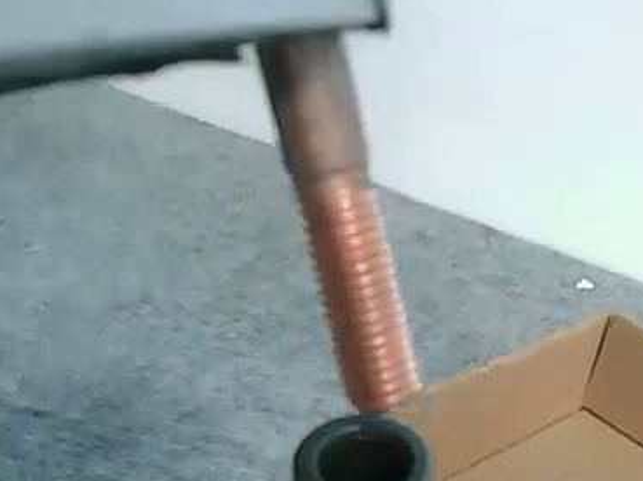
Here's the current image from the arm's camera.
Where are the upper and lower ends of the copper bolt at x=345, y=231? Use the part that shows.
x=297, y=35 and x=390, y=409
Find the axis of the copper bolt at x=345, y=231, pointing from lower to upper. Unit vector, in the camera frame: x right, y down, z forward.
x=-0.24, y=-0.97, z=0.00
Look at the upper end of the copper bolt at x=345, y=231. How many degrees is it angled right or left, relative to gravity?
20° left
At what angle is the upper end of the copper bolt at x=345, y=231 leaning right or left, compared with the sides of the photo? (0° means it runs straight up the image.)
14° left
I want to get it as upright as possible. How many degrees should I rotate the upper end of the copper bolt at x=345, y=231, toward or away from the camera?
turn it 26° toward the camera
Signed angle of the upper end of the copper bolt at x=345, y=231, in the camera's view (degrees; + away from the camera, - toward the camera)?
0
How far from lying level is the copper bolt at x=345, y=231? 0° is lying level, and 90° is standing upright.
59°
